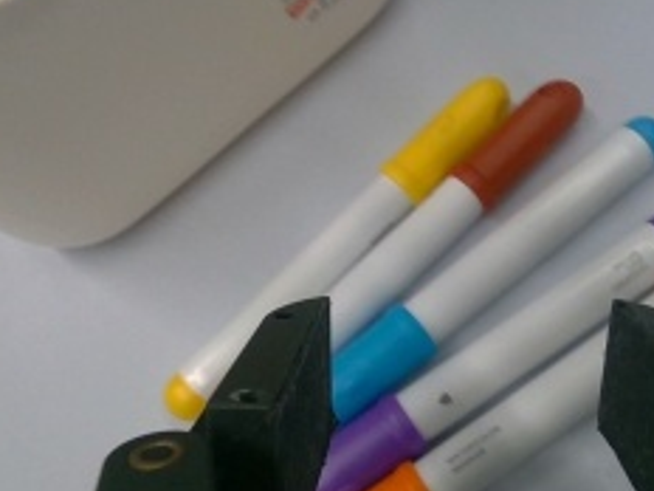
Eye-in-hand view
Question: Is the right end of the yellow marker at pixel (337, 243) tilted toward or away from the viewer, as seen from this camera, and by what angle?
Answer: 7 degrees away

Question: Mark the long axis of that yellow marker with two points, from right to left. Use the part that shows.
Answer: (507, 88) and (164, 401)

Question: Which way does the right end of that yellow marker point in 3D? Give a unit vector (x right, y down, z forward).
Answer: (0.74, -0.67, 0.09)

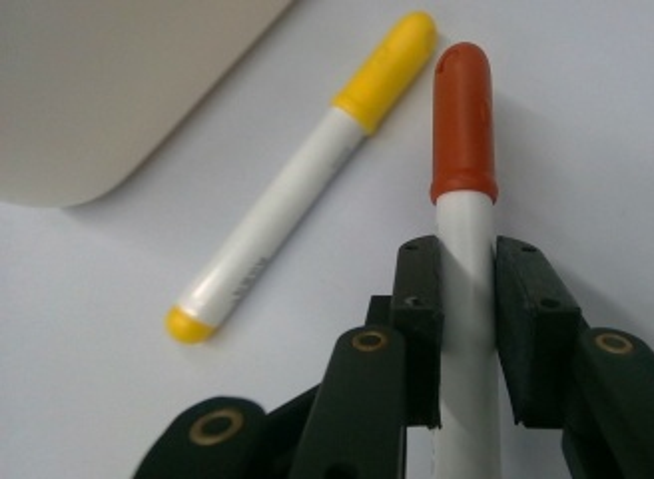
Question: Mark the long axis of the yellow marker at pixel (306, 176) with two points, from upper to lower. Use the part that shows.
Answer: (430, 18) and (178, 341)

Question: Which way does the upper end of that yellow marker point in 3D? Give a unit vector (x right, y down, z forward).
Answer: (0.59, -0.80, 0.01)

